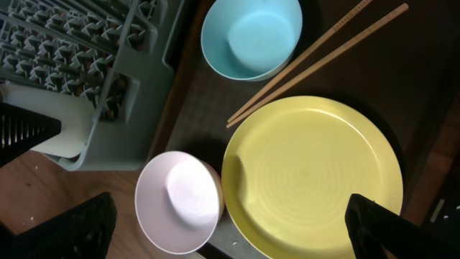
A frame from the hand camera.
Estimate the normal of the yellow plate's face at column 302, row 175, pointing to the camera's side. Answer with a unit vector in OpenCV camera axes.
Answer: x=-0.35, y=-0.09, z=-0.93
